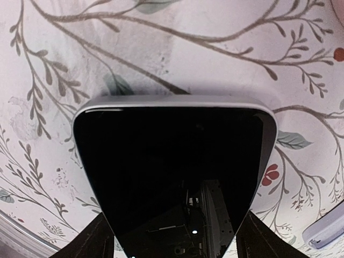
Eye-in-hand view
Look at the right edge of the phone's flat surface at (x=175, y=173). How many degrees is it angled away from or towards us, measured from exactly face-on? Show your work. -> Normal (right, down, forward): [-0.01, 0.45, -0.89]
Result: 1 deg away.
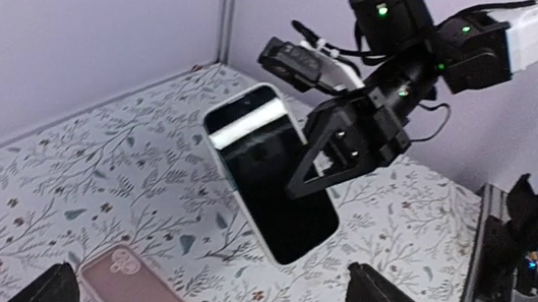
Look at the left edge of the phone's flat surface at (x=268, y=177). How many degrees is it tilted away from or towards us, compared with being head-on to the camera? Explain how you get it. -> Normal (right, down, forward): [0.36, -0.05, -0.93]
Result: 21 deg towards.
